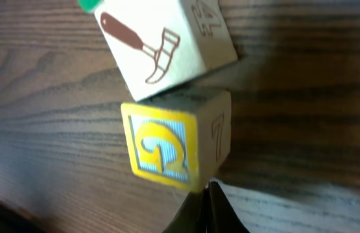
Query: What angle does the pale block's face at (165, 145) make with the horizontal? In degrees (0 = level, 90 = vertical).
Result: 2 deg
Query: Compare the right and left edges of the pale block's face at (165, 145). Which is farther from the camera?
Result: Left
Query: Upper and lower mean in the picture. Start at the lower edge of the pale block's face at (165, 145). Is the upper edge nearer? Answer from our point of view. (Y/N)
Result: Y
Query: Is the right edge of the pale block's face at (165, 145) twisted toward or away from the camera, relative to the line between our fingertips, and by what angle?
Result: 22 deg toward
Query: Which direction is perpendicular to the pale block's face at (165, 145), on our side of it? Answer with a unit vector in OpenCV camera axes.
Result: x=-0.49, y=0.34, z=-0.80
